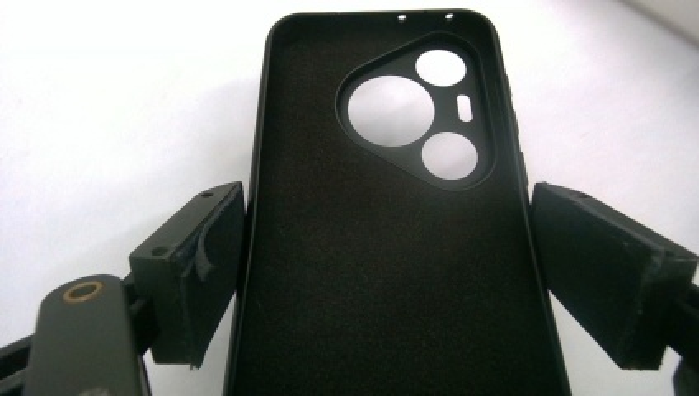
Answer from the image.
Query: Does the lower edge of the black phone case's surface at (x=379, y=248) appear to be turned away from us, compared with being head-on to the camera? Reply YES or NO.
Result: NO
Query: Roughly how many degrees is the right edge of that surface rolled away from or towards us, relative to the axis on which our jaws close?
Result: Towards by 1 deg
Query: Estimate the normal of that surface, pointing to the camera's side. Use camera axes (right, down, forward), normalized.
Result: [-0.01, -0.44, -0.90]
